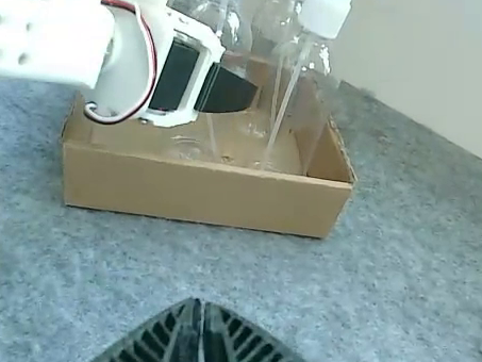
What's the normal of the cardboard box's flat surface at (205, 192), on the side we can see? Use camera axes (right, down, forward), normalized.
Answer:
[0.06, 0.64, -0.76]
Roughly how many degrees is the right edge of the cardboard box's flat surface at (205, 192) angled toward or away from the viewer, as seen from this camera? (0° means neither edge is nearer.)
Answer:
0°.
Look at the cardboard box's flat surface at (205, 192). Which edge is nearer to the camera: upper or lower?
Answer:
Upper.
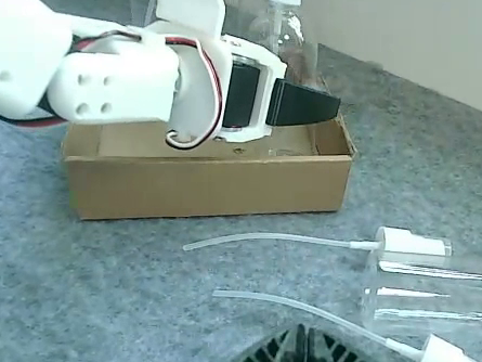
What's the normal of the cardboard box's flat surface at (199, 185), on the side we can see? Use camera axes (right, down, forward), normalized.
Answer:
[0.08, 0.62, -0.78]
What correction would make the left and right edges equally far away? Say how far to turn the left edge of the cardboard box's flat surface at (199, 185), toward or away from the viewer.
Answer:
Turn it 2° away from the viewer.
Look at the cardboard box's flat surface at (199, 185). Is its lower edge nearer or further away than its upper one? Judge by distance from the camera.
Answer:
Further away.
